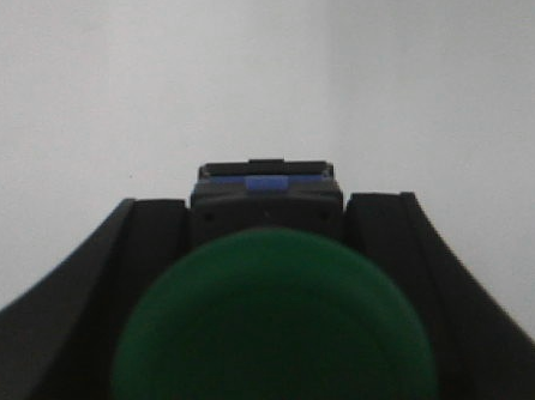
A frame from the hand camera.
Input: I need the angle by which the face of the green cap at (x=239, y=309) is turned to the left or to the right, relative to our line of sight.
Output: 4 degrees left
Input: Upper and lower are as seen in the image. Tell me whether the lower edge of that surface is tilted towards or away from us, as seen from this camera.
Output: towards
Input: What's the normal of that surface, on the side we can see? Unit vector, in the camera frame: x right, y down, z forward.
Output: x=-0.03, y=-0.35, z=-0.94
